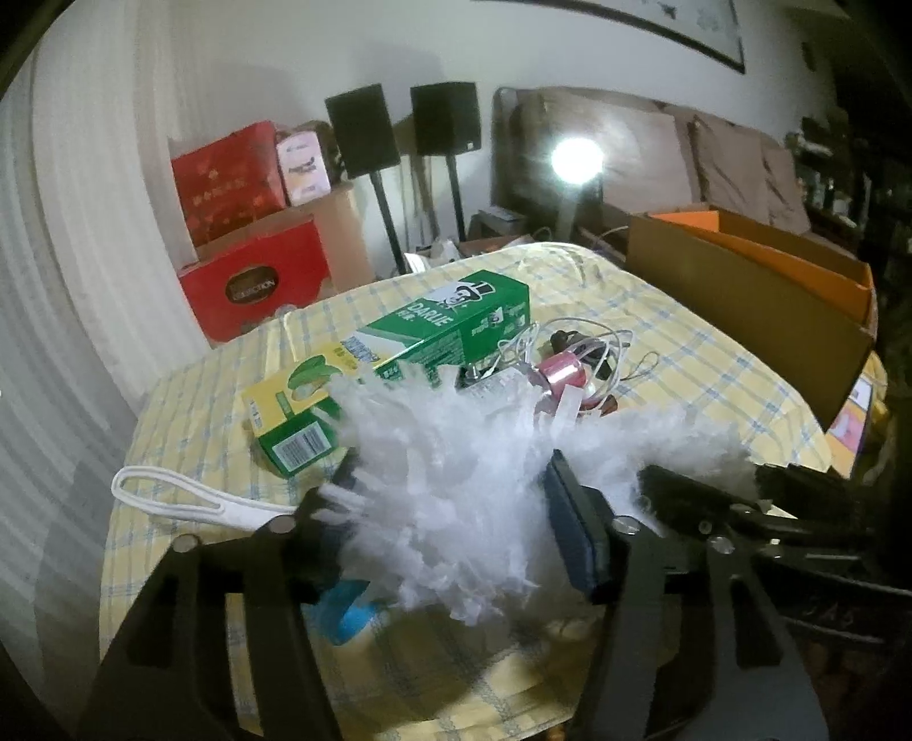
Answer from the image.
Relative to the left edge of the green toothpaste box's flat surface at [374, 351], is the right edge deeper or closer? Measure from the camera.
Closer
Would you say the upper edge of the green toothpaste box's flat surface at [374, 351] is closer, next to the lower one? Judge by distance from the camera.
No
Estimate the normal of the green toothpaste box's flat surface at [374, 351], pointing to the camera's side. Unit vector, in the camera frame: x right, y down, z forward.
x=-0.13, y=-0.76, z=-0.63
